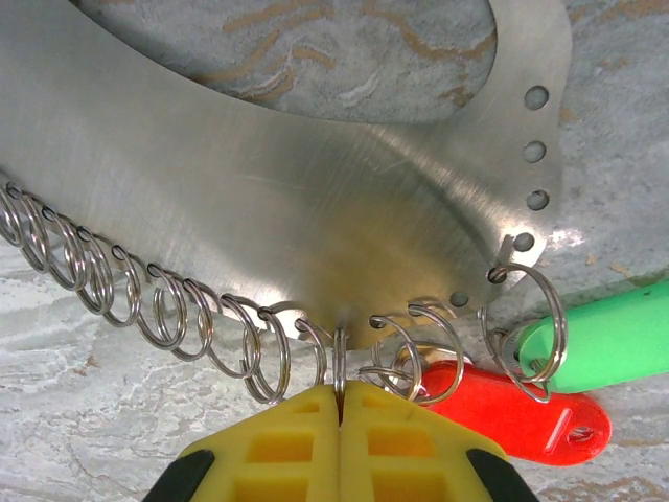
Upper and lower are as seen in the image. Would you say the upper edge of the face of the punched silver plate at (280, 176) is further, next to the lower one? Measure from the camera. nope
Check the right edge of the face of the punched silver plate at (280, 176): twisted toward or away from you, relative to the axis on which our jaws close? toward
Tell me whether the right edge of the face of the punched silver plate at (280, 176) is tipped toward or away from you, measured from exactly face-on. toward
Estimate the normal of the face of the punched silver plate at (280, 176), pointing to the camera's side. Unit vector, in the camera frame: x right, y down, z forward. [-0.19, 0.40, -0.90]
